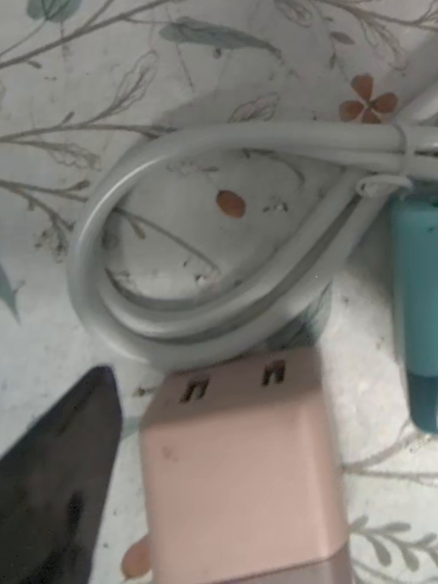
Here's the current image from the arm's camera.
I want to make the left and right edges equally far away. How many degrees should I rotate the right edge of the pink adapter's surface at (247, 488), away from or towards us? turn it away from us by 6 degrees
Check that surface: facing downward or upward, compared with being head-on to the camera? downward
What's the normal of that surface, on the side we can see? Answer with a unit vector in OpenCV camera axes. [-0.16, 0.28, -0.95]
